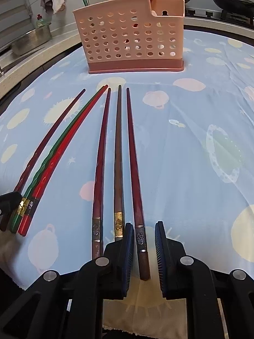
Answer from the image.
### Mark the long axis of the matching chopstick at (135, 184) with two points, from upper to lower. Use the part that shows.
(127, 87) and (145, 280)

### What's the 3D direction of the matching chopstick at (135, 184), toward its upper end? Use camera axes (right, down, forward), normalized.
(-0.05, -0.81, 0.58)

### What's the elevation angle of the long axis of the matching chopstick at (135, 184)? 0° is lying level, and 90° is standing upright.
1 degree

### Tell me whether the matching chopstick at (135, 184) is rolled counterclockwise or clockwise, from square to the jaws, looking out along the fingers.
counterclockwise

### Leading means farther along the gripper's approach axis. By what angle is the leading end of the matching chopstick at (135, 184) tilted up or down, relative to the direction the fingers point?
46 degrees up

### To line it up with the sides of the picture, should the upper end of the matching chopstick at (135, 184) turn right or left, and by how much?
turn it 5 degrees right

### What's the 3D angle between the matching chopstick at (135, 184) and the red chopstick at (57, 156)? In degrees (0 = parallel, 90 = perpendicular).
20 degrees

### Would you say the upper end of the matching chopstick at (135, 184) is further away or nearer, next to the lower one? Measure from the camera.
further away

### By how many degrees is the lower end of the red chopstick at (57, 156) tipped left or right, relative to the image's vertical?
30 degrees left

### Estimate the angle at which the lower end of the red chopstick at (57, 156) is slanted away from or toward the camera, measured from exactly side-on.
31 degrees toward the camera

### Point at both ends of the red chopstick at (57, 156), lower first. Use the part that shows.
(20, 235) and (107, 85)

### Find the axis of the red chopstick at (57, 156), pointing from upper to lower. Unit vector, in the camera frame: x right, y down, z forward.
(-0.29, 0.81, -0.50)

